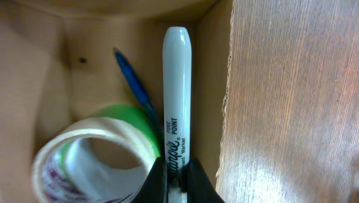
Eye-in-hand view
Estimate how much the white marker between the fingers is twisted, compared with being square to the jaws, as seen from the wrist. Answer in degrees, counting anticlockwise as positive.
0
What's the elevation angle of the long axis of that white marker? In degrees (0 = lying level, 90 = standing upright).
4 degrees
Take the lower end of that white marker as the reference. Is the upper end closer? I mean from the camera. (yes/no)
yes
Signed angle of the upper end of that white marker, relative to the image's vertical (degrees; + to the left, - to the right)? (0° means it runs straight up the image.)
-1
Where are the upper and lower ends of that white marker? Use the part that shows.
(178, 27) and (176, 202)
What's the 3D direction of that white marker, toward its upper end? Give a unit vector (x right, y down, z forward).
[0.01, -0.98, -0.20]
